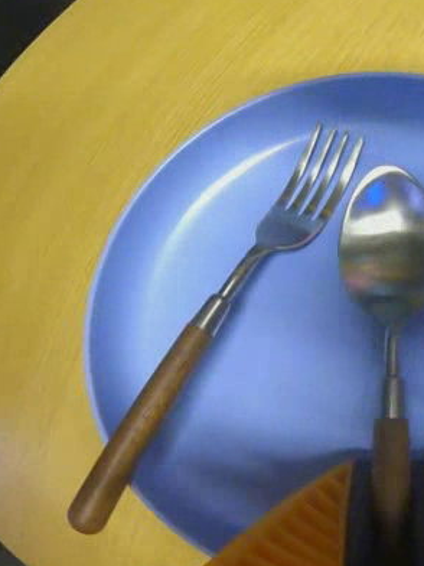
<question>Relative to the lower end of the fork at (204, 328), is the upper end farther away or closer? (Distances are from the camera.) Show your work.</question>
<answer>Ends: upper (361, 138); lower (77, 530)
Axis, lower to upper (right, down, forward): [0.56, -0.79, 0.23]
Result: farther away</answer>
